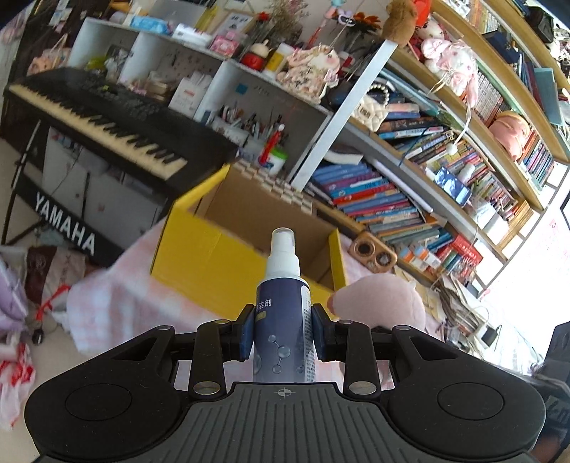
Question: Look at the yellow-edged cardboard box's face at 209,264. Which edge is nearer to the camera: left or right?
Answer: right

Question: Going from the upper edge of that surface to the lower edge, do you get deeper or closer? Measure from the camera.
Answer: deeper

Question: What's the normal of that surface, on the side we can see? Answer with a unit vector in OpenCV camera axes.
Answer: x=-0.10, y=0.41, z=-0.90

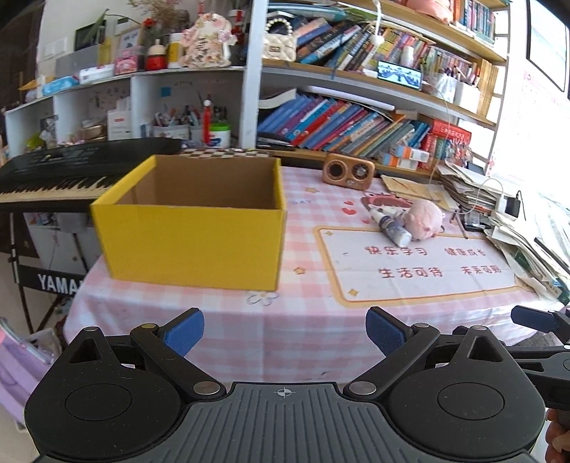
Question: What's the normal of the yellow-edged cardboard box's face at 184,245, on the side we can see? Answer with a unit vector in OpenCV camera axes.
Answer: x=0.05, y=0.52, z=-0.85

